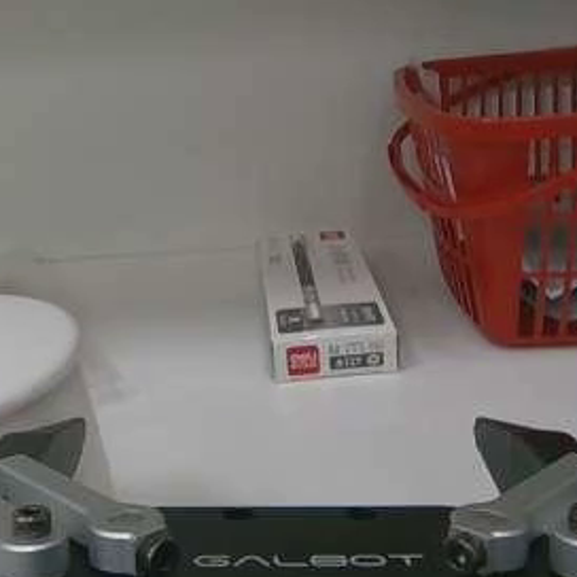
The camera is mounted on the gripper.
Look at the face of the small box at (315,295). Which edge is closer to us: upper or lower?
lower
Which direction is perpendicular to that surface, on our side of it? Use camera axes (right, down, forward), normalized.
(-0.09, -0.91, -0.40)
